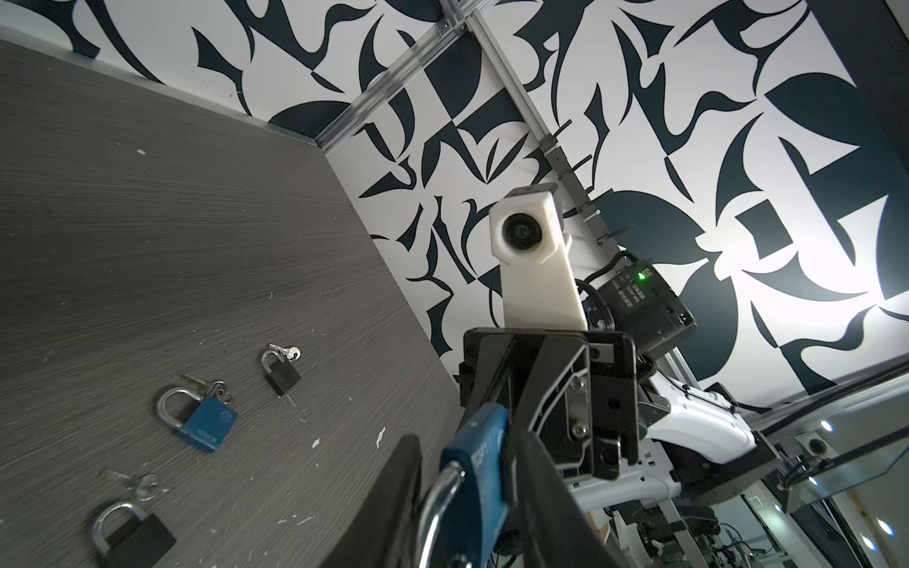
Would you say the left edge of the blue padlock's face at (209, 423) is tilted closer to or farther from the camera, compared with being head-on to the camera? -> Closer
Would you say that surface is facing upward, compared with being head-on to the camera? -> Yes
